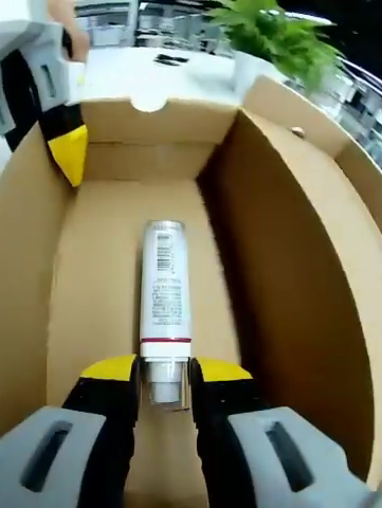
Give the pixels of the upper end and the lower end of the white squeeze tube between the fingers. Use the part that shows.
x=166, y=220 and x=164, y=403
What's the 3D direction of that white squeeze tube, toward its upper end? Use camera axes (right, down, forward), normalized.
x=-0.05, y=-0.86, z=0.51
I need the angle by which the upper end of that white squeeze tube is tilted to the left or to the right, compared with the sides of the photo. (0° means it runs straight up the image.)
1° right
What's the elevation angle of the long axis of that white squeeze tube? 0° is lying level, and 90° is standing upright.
0°
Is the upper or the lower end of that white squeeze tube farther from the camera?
upper
